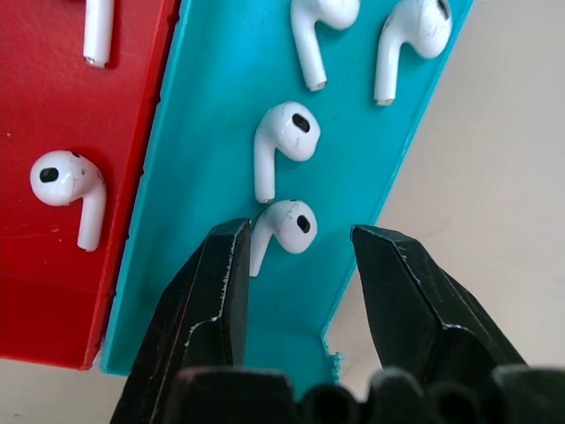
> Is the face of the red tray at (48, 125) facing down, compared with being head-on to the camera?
Yes
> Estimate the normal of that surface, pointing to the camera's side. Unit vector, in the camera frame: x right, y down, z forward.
x=0.10, y=0.33, z=-0.94
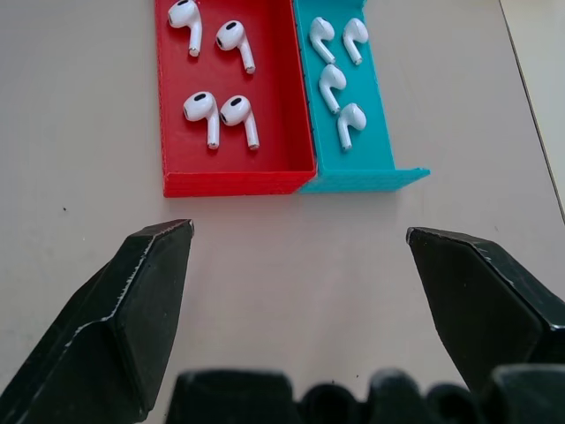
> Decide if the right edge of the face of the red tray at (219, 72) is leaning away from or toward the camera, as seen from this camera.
Away from the camera
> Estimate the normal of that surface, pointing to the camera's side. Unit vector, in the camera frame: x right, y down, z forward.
x=0.32, y=-0.24, z=-0.92
